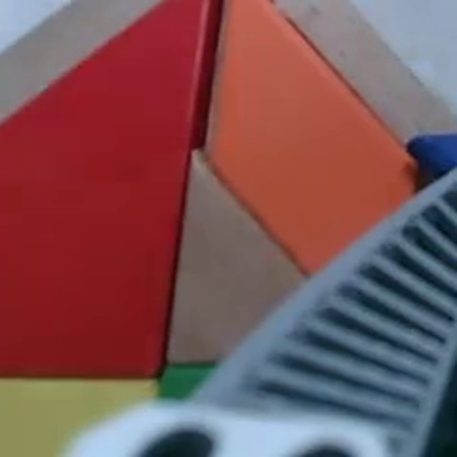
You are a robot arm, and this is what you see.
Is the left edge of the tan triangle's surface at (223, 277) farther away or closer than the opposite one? Farther away.
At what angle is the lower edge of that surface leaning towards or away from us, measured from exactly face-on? Away by 8 degrees.
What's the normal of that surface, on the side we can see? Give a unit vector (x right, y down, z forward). x=-0.27, y=0.08, z=-0.96
